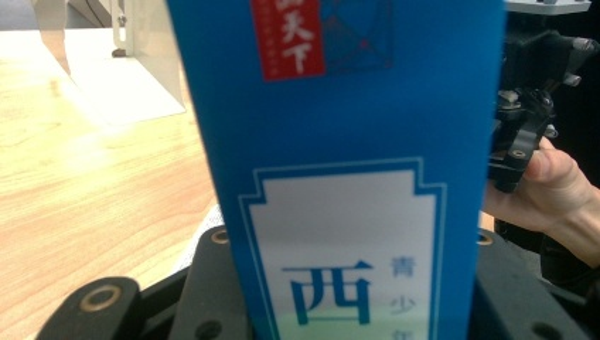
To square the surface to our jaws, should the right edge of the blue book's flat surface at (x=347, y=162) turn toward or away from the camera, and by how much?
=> Turn it 5° away from the camera.
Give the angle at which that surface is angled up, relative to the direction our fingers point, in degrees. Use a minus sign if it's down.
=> -6
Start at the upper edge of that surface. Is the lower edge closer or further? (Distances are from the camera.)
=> Further.
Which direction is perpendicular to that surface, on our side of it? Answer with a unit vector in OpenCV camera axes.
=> [-0.09, 0.42, -0.91]
